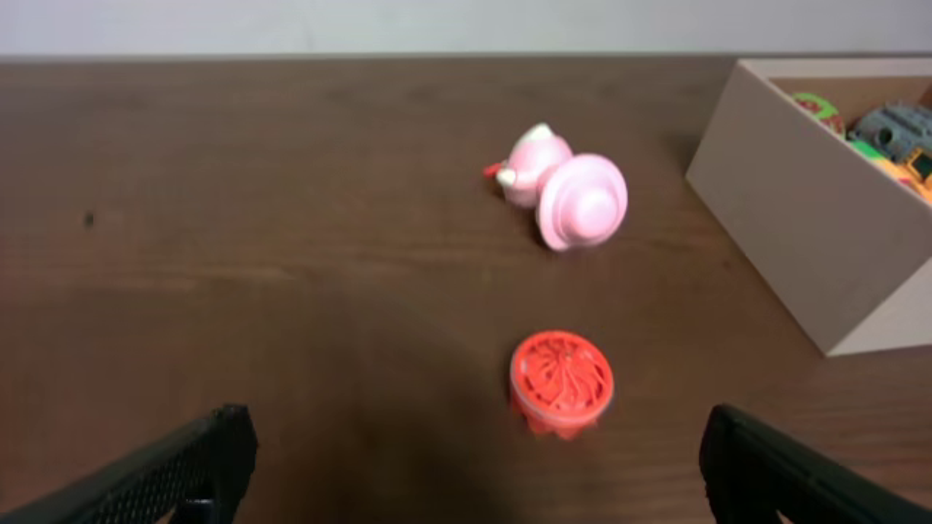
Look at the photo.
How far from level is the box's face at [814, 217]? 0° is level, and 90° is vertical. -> 87 deg
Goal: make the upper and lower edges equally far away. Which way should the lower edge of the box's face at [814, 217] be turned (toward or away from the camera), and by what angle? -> Turn it 8 deg toward the camera
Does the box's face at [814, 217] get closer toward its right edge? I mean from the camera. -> Yes
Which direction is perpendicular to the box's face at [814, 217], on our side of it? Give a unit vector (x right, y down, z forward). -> x=-0.98, y=0.13, z=-0.13
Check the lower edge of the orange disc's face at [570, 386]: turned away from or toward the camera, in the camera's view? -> Toward
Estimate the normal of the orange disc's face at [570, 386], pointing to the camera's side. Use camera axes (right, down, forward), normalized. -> x=0.04, y=-0.67, z=-0.74
